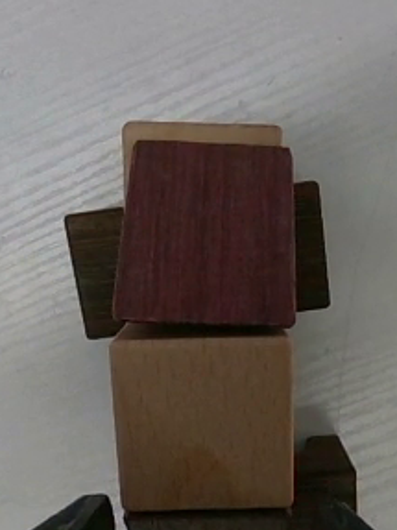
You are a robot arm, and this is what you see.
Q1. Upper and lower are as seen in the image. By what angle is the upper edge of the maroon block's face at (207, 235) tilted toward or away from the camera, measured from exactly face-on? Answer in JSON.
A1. {"direction": "away", "degrees": 42}

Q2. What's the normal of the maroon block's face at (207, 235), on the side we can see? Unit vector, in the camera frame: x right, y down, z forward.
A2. [0.00, -0.64, -0.77]

